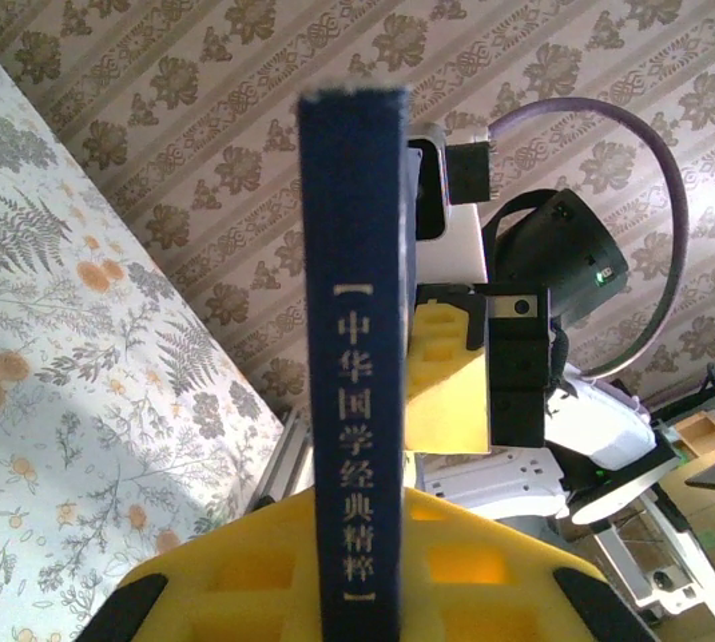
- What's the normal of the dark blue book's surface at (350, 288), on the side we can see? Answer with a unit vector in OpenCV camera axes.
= (-0.03, 0.25, -0.97)
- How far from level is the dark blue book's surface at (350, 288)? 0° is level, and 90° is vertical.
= 86°
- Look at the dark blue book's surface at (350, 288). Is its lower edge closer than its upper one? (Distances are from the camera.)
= no
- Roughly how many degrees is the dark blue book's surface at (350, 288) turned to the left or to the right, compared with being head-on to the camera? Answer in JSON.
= {"direction": "left", "degrees": 3}
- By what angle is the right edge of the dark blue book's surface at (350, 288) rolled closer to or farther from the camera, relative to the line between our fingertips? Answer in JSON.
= {"direction": "closer", "degrees": 2}
